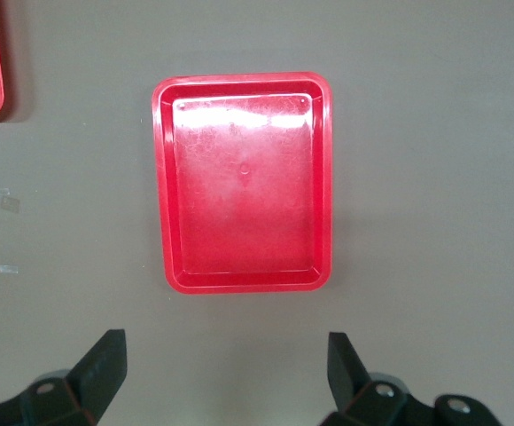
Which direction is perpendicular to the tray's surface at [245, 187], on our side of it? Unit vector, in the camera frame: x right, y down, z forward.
x=0.00, y=0.16, z=-0.99

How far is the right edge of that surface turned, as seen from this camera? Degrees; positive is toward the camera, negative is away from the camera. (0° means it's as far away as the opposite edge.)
2

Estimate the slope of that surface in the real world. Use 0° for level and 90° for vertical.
0 degrees

